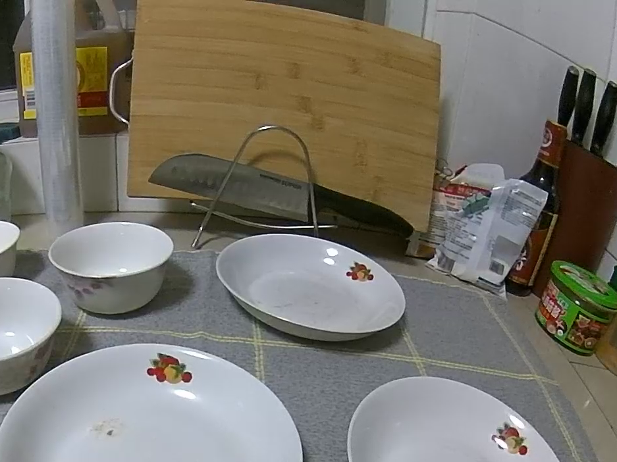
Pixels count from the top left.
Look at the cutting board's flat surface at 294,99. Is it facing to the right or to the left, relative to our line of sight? to the right
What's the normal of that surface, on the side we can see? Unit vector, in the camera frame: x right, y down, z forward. (0.23, 0.09, -0.97)
